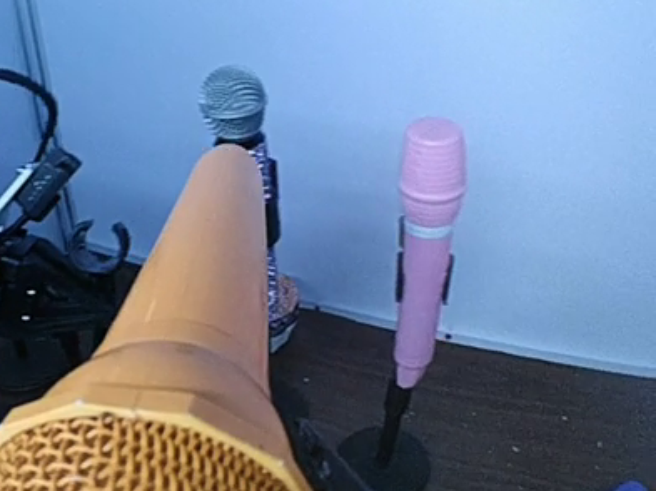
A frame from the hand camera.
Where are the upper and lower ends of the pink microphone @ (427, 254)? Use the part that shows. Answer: (436, 119) and (407, 388)
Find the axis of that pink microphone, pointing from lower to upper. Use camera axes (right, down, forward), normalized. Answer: x=-0.03, y=-0.77, z=-0.64
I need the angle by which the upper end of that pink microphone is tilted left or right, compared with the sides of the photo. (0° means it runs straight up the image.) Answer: 6° right
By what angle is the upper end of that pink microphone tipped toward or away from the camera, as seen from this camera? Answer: 43° toward
